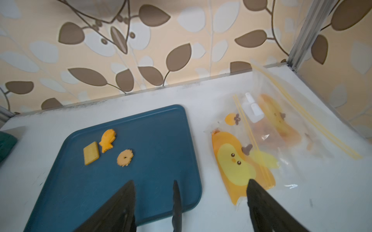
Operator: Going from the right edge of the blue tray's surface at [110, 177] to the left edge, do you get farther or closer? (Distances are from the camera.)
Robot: farther
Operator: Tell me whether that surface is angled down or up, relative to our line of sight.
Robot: up
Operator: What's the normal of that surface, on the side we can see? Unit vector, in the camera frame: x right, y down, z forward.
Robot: (-0.16, -0.62, -0.77)
